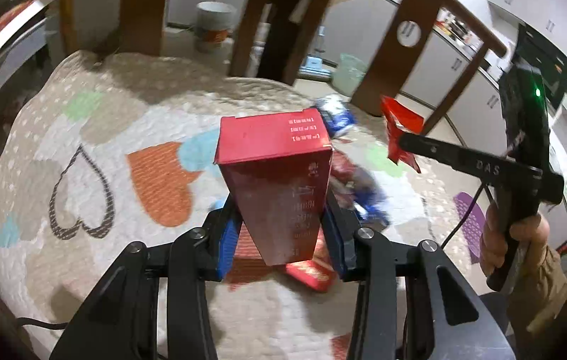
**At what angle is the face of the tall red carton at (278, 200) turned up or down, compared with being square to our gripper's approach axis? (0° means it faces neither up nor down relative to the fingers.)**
Down by 24 degrees.

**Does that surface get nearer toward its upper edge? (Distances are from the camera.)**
Yep.

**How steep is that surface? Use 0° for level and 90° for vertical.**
83 degrees.

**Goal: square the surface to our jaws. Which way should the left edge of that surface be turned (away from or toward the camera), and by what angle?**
Turn it away from the camera by 6 degrees.

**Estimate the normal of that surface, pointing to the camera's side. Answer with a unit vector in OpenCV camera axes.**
(0.11, 0.77, -0.62)

